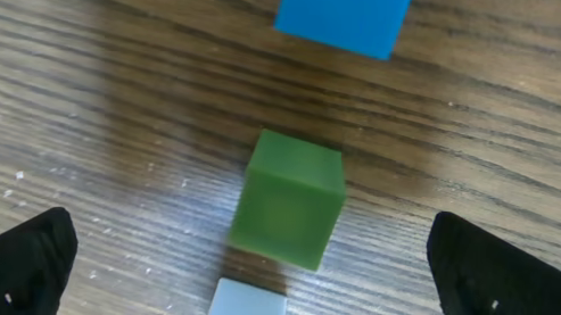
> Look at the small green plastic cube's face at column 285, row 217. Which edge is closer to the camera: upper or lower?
upper
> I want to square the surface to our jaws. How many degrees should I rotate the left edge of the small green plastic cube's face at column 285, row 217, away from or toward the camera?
turn it toward the camera by 7 degrees
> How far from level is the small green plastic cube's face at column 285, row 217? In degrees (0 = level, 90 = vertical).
3 degrees
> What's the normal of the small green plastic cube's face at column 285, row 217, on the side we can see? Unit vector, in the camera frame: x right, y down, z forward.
x=-0.06, y=0.36, z=-0.93
